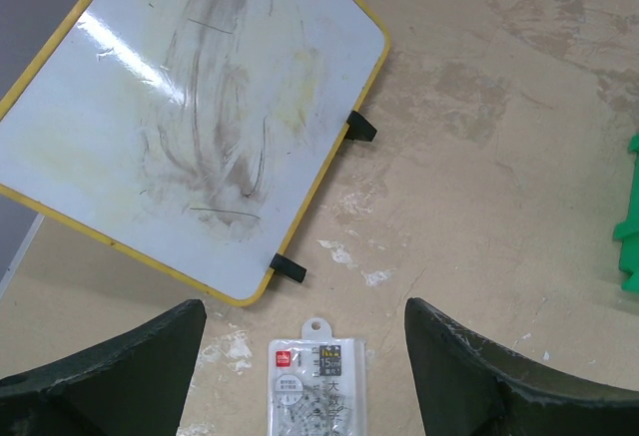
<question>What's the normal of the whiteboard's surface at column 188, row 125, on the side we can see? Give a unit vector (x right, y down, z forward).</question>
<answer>x=0.48, y=-0.02, z=-0.87</answer>
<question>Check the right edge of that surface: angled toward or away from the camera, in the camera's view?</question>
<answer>away</answer>
